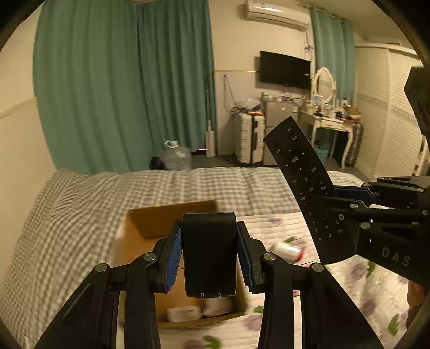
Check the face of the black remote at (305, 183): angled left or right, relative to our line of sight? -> Left
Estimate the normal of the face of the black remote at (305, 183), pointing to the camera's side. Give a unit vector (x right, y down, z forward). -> x=-0.72, y=0.00, z=-0.69
